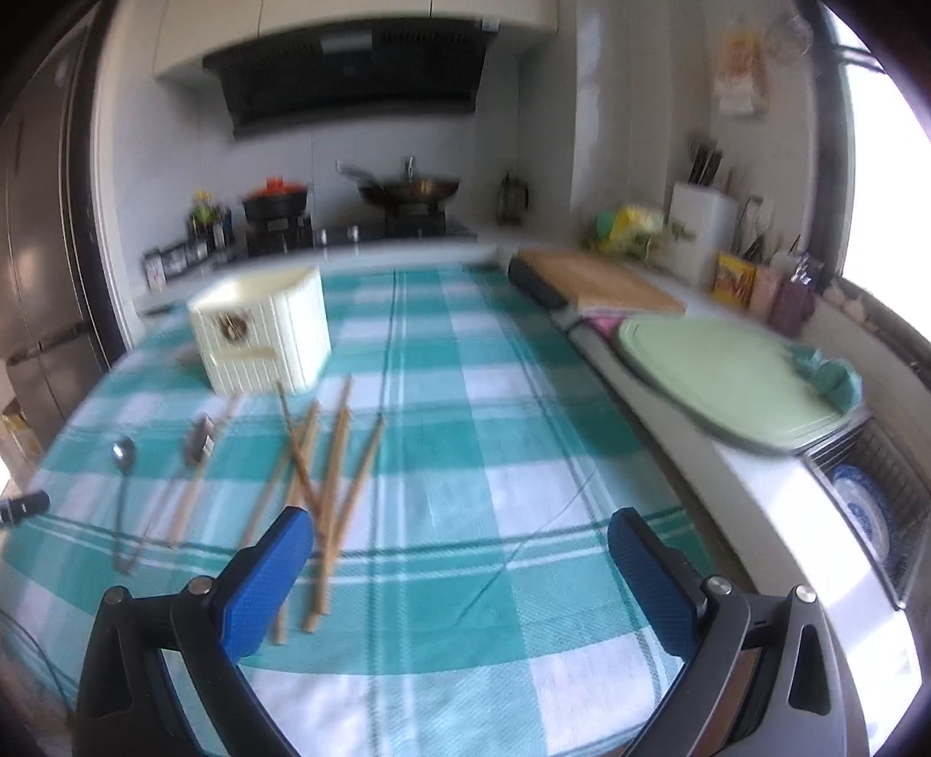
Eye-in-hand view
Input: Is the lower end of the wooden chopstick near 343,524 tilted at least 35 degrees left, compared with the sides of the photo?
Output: no
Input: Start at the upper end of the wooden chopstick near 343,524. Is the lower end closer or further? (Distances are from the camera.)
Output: closer
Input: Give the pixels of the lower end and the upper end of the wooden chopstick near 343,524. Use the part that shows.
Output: 307,632 and 384,416
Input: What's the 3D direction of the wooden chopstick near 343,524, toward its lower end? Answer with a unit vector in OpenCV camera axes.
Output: [-0.07, 0.52, -0.85]
